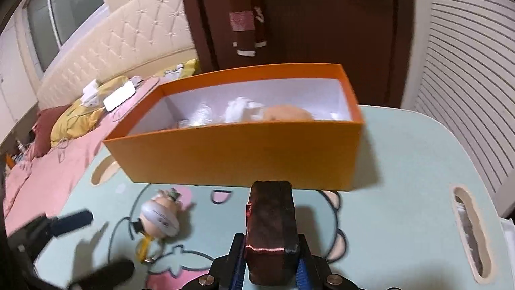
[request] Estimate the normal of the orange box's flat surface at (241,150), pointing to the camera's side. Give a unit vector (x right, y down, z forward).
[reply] (-0.19, 0.67, -0.72)
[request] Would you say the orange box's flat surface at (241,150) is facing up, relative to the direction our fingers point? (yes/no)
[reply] no
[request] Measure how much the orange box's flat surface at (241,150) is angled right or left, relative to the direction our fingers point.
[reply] 11° left
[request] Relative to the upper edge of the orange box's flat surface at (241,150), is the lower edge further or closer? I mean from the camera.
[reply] further
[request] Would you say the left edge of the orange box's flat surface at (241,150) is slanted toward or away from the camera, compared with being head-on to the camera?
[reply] away from the camera
